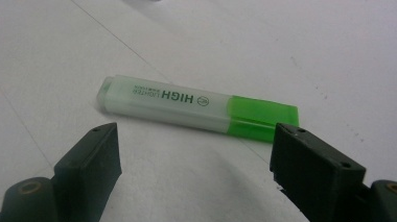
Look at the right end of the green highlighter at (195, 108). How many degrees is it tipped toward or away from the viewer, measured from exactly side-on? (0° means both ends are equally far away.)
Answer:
0°
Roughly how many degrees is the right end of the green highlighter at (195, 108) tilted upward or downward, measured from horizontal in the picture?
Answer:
Down by 11°
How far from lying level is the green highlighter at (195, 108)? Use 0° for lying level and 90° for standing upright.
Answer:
1°
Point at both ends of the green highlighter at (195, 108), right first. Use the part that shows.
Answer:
(297, 129) and (98, 89)
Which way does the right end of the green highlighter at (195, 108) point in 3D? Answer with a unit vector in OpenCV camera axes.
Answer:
[0.98, 0.20, 0.02]
